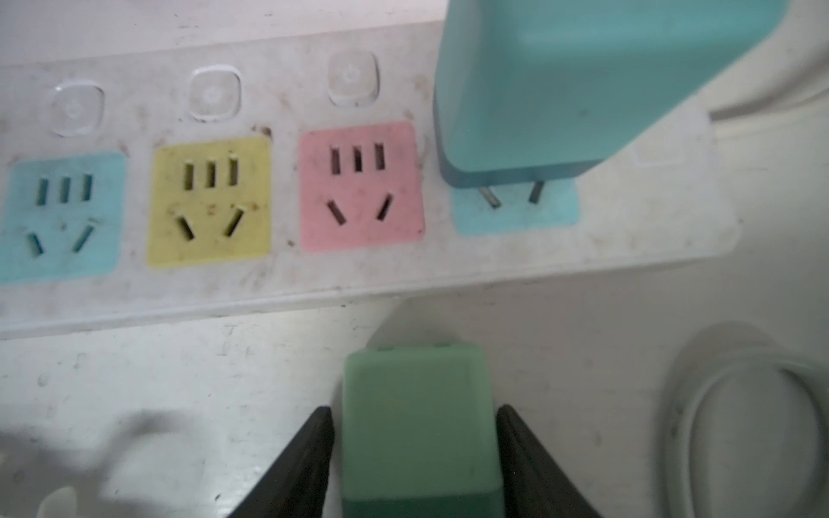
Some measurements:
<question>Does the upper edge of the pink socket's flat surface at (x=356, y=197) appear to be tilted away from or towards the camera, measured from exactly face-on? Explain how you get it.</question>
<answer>Normal (right, down, forward): x=-0.02, y=-0.16, z=-0.99
Result: Away.</answer>
